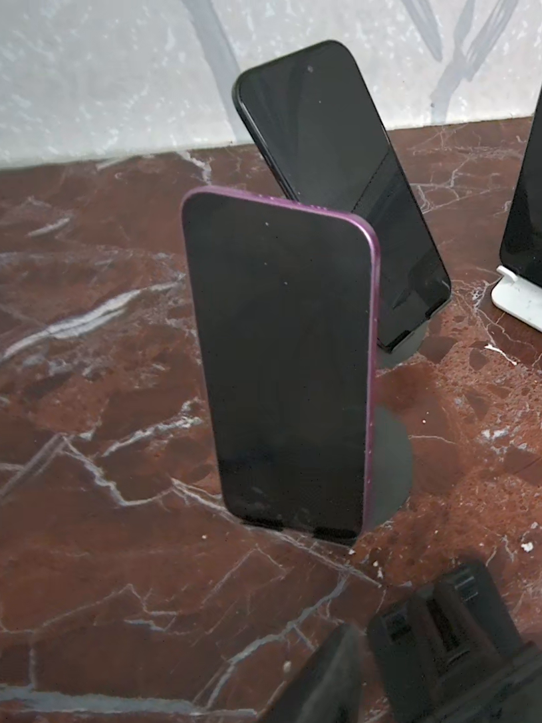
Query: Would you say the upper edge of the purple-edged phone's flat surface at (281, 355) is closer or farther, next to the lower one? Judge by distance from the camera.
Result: closer
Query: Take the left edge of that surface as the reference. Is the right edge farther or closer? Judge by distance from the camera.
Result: closer
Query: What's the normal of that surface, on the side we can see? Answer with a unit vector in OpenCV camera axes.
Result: x=-0.46, y=0.42, z=-0.78
